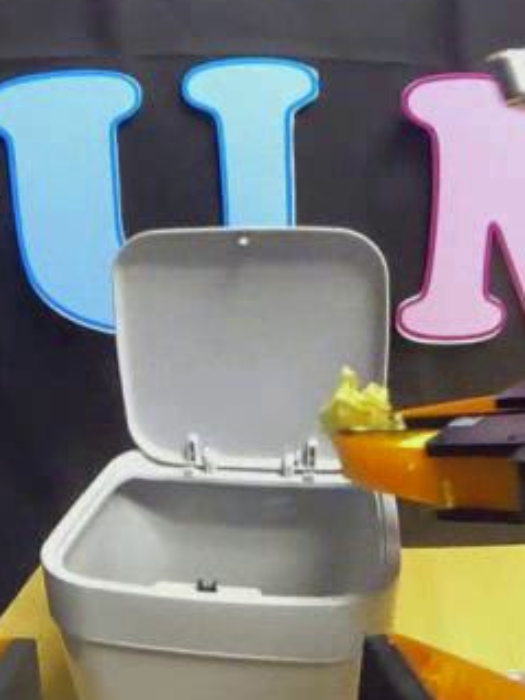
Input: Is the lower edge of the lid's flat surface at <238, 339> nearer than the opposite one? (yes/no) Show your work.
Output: Normal (right, down, forward): x=-0.02, y=0.36, z=-0.93
Result: No.
